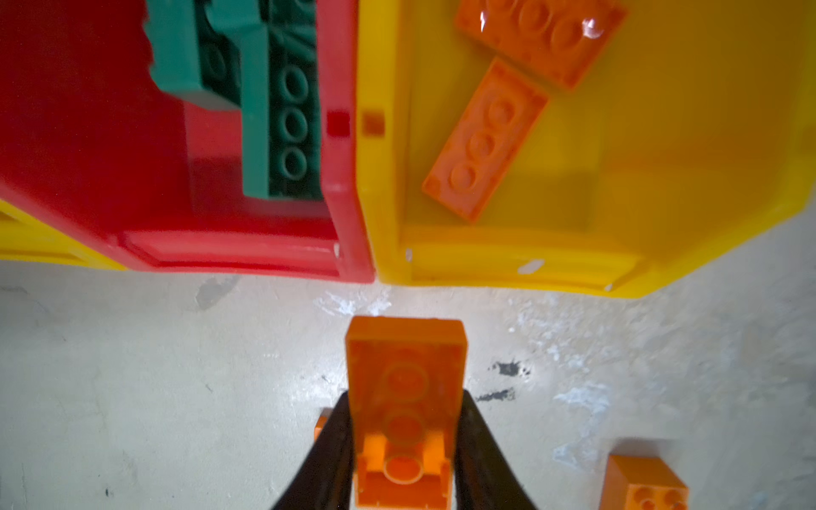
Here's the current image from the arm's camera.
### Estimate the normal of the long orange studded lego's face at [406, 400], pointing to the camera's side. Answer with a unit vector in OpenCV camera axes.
(-0.02, 0.31, -0.95)

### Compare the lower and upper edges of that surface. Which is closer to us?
Upper

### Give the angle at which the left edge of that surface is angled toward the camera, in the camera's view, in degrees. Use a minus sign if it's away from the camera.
-2

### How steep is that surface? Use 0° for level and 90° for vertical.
7°

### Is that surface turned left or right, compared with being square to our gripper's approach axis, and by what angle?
Left by 3°

